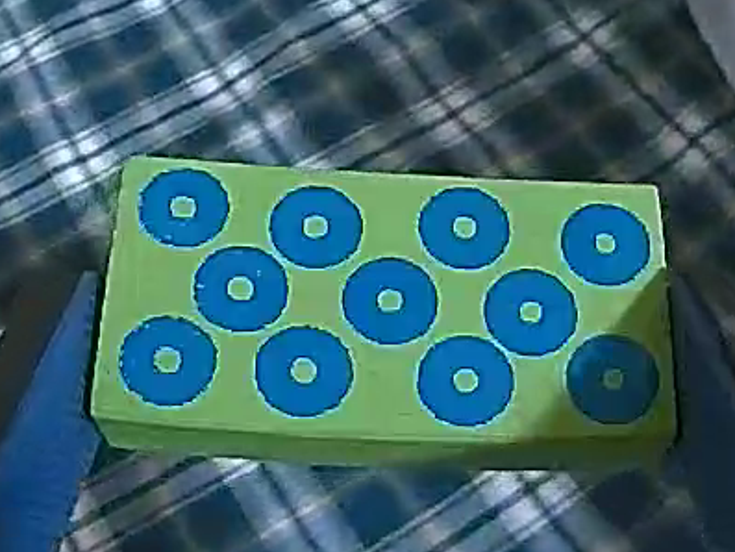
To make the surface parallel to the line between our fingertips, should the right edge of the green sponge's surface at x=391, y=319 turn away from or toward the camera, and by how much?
turn it toward the camera by 4°
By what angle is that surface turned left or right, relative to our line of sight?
right by 5°
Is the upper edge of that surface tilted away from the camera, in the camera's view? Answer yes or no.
yes
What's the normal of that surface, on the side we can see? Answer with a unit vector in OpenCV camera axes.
x=0.07, y=-0.33, z=-0.94
